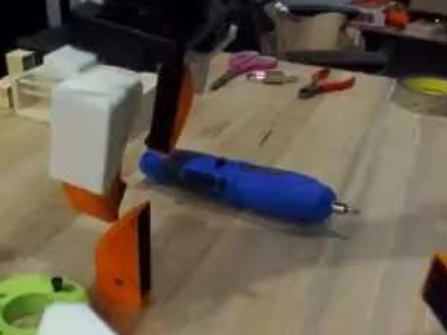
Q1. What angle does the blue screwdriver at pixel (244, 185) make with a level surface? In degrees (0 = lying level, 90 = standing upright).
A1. 2°

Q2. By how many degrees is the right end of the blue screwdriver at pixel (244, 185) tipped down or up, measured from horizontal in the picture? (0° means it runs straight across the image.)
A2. 14° down

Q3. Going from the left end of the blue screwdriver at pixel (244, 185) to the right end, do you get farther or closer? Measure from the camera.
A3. closer

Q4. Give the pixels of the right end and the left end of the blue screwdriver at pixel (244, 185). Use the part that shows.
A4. (353, 212) and (140, 159)

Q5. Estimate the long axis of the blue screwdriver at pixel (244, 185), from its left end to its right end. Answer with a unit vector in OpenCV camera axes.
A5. (0.90, 0.22, -0.38)

